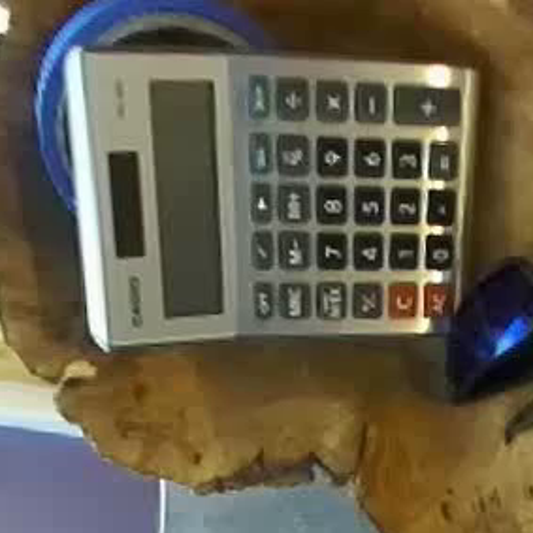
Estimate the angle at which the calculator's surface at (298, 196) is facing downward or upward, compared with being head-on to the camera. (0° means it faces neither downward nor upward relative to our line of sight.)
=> downward by 12°
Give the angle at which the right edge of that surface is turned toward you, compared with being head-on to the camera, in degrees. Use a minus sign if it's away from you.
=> -13
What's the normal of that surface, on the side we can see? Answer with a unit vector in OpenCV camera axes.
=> x=0.20, y=0.25, z=-0.95
